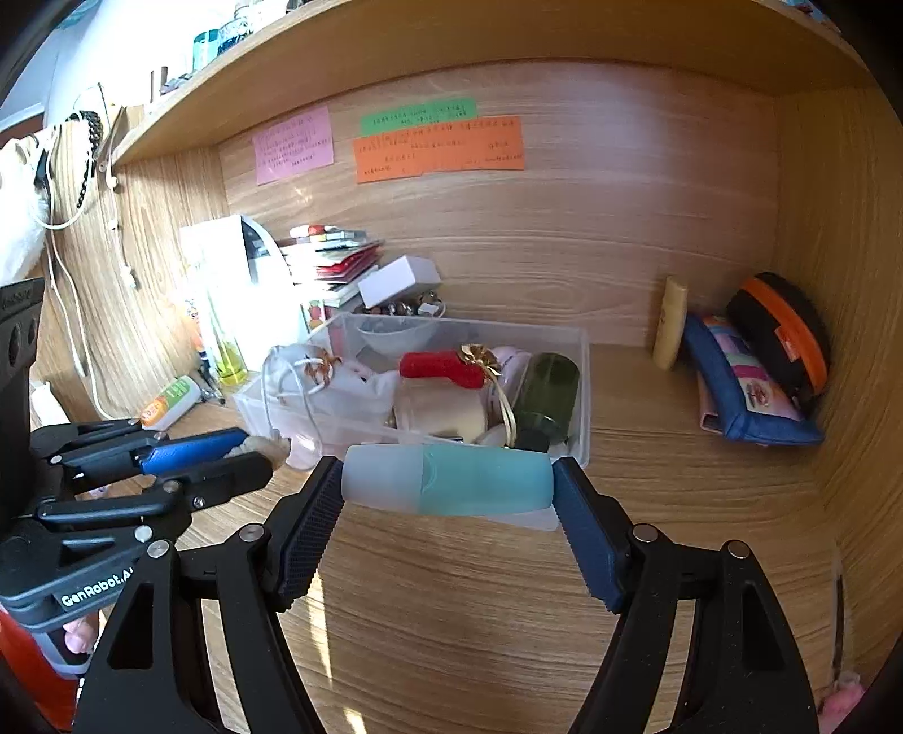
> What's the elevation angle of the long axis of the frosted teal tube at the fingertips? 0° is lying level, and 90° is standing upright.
6°
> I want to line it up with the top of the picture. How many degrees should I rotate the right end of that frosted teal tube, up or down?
Turn it 2° up
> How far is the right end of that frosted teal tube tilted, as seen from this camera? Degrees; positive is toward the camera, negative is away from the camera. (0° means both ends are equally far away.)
0
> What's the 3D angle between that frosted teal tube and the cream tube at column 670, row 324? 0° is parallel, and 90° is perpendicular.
83°
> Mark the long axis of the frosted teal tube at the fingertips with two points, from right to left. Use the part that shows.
column 557, row 482 and column 341, row 474
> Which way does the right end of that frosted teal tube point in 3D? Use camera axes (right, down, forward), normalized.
x=1.00, y=0.03, z=-0.01
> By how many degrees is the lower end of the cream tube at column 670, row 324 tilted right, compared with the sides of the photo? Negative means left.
-11
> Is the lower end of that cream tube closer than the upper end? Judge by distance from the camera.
No
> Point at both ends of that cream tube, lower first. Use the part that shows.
column 661, row 369 and column 678, row 278
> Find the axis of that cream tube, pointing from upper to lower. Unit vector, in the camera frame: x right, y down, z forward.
x=0.11, y=0.84, z=0.53
